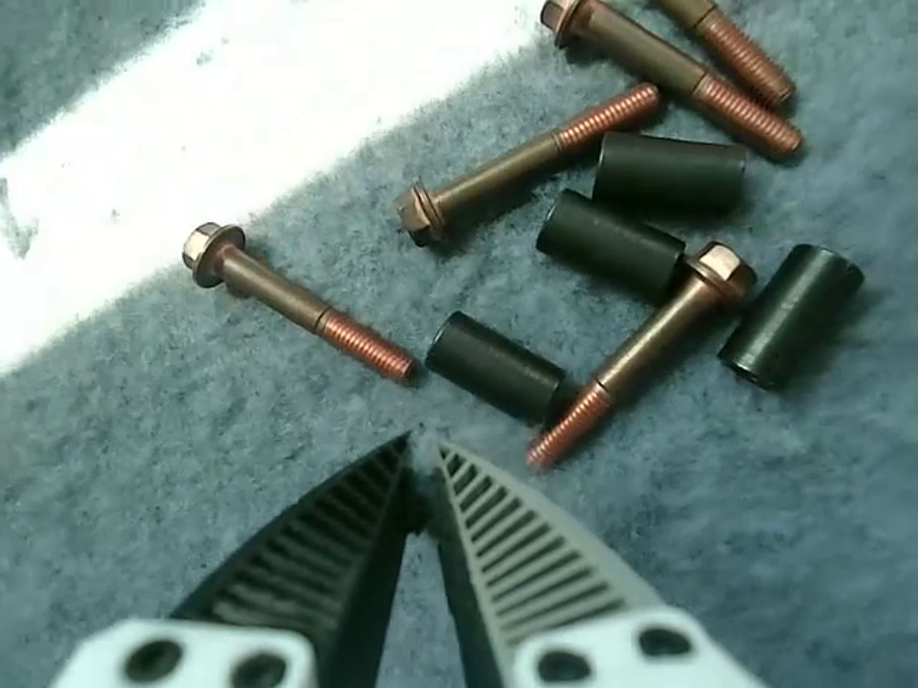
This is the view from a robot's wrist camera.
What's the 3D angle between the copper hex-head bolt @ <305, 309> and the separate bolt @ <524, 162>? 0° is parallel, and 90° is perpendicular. 56°
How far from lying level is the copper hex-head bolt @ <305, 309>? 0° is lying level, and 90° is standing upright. 4°
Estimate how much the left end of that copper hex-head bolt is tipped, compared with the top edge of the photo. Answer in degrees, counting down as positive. -31
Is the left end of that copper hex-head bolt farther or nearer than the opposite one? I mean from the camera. farther
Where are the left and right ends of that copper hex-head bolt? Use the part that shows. <186, 239> and <413, 373>
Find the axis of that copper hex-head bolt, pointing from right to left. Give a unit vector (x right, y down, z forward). (-0.86, -0.50, 0.14)
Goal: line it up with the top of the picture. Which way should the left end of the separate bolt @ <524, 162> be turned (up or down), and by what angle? turn it up by 28°
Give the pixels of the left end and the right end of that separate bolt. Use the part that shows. <402, 225> and <657, 91>
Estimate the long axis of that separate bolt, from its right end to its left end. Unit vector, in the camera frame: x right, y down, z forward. (-0.89, 0.45, 0.08)
